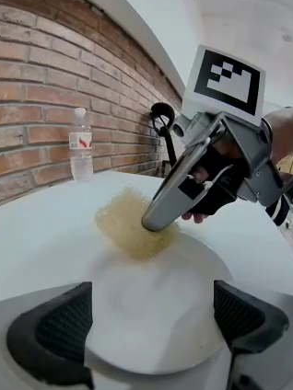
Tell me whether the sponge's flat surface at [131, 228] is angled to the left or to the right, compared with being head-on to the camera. Right
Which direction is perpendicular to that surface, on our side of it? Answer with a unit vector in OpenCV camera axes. [0.25, -0.25, -0.93]
